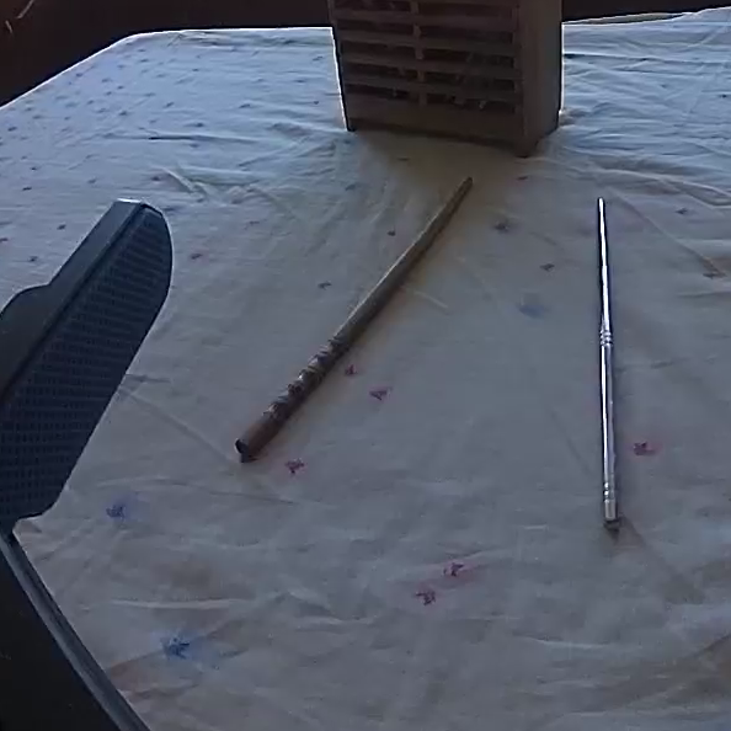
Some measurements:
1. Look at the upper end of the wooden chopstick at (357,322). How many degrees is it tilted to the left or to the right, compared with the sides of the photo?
40° right.
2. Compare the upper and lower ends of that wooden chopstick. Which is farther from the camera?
Upper.
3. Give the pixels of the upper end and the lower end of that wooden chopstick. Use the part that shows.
(473,179) and (240,459)
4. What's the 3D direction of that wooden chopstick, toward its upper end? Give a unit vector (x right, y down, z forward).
x=0.45, y=-0.61, z=0.66
